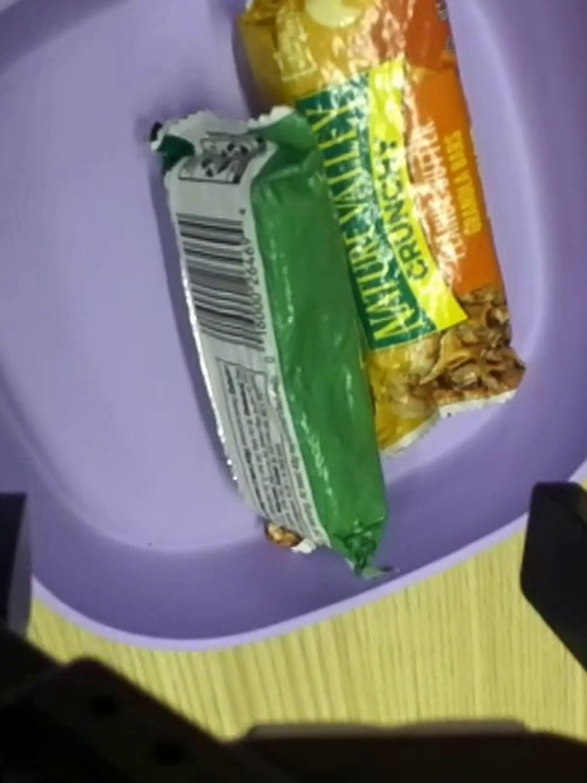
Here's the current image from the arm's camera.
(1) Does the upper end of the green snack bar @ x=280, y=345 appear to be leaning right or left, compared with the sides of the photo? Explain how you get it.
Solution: Ends: upper x=223, y=104; lower x=337, y=579
Result: left
